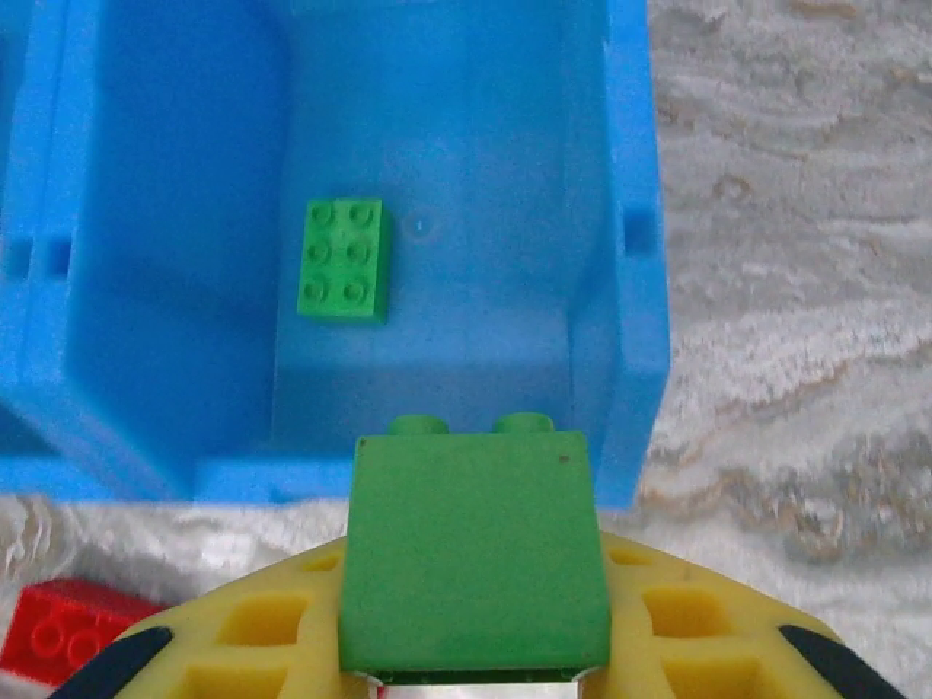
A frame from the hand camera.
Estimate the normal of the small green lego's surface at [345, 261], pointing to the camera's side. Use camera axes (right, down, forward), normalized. x=-0.06, y=-0.14, z=-0.99
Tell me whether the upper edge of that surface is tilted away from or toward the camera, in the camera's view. Away
